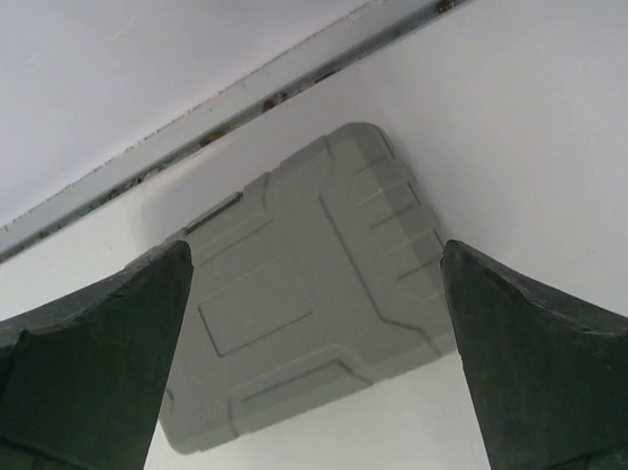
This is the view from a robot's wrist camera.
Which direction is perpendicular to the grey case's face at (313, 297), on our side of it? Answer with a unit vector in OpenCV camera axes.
[-0.43, 0.07, -0.90]
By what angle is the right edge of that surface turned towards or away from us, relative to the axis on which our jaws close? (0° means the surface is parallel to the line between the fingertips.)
towards by 25°
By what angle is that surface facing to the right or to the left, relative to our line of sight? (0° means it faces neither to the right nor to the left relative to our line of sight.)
left by 26°
